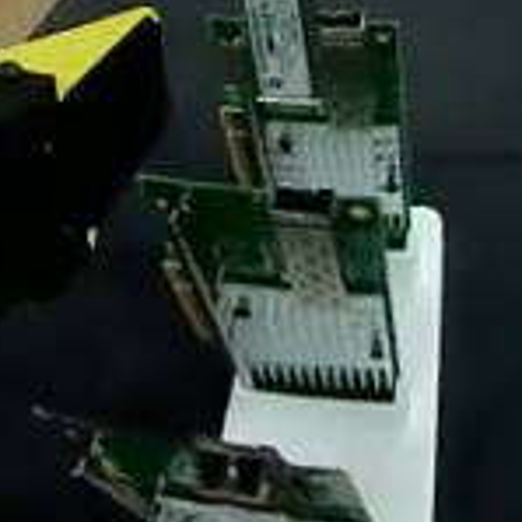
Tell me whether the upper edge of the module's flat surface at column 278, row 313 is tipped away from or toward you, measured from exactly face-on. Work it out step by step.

Normal (right, down, forward): (-0.20, 0.80, -0.57)
Result: toward

